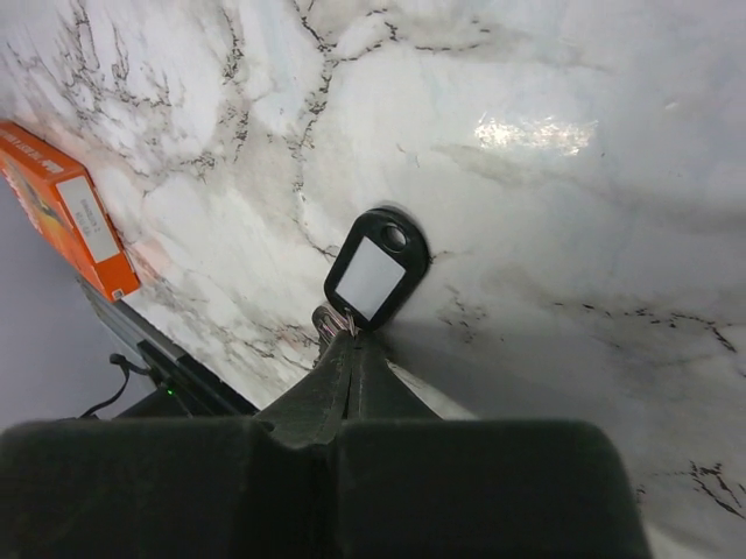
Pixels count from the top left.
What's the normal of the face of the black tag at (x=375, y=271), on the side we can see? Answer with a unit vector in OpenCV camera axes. (-0.64, 0.48, -0.60)
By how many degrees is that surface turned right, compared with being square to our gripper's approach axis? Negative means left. -40
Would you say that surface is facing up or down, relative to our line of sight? down
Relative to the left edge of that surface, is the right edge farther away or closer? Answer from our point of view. closer
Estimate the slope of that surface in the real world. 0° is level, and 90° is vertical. 3 deg
